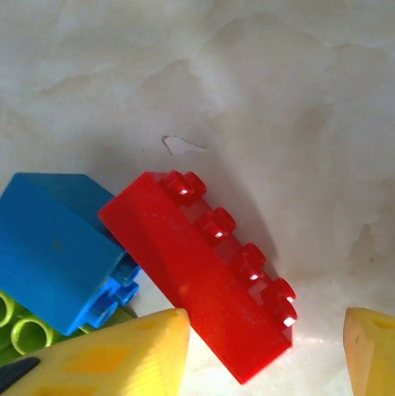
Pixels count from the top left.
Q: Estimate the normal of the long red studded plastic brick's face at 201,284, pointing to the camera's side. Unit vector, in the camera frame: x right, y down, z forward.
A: x=-0.22, y=0.05, z=-0.97
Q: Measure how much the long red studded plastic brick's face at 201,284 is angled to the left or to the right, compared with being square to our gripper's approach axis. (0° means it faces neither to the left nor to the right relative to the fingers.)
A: to the left by 1°
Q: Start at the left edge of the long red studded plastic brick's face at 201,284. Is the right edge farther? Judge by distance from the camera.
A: no
